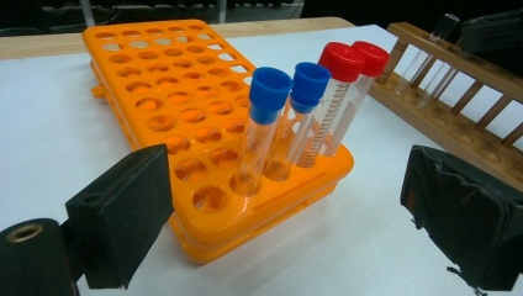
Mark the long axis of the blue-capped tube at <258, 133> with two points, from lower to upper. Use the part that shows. <242, 195> and <275, 68>
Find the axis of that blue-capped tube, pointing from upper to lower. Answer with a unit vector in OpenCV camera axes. x=-0.18, y=0.63, z=0.76
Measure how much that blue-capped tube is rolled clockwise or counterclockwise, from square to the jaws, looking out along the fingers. clockwise by 12°
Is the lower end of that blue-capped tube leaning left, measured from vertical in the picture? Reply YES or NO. YES
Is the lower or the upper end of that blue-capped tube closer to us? upper
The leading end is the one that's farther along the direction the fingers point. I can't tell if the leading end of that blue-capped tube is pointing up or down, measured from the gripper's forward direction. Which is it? down
